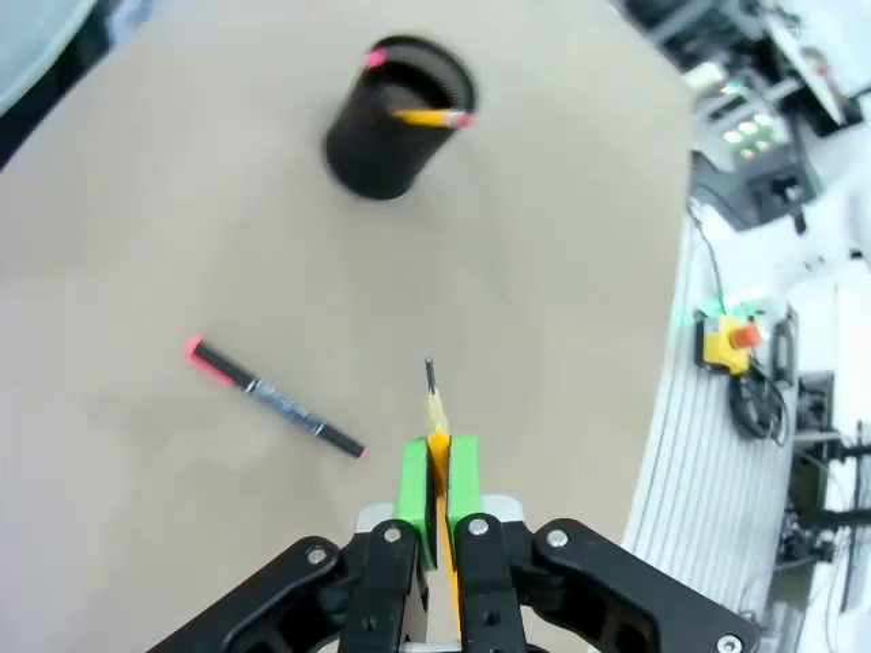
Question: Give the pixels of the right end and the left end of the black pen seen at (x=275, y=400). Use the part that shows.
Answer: (x=365, y=454) and (x=187, y=343)

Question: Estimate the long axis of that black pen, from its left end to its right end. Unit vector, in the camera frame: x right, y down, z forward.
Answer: (0.80, 0.54, 0.24)

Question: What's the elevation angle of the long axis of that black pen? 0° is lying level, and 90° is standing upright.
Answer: 1 degree

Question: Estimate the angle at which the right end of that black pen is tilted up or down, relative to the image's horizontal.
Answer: 32 degrees down

